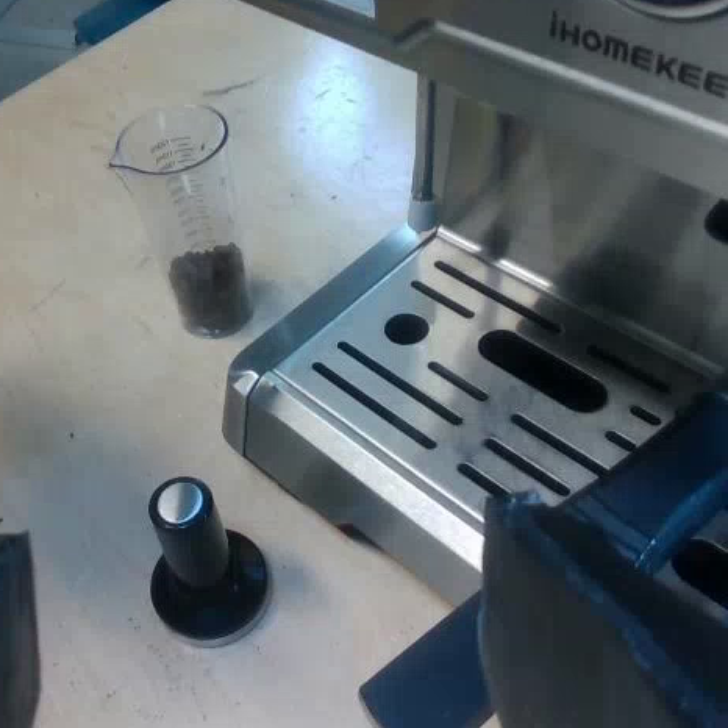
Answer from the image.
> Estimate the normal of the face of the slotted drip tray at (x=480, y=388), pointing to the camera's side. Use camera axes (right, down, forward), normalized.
x=-0.04, y=-0.65, z=-0.76
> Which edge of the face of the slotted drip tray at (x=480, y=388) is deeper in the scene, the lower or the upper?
upper
